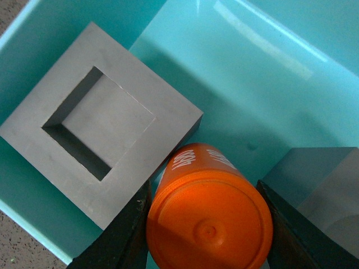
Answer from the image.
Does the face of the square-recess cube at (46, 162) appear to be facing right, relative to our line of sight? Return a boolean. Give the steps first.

Normal (right, down, forward): x=-0.07, y=-0.08, z=-0.99
Result: False

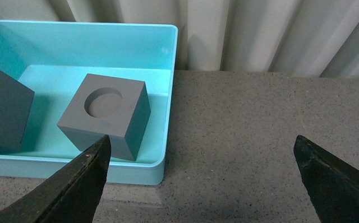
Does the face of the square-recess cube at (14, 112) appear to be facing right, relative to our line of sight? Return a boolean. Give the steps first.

Normal (right, down, forward): x=0.99, y=-0.13, z=-0.04
Result: True

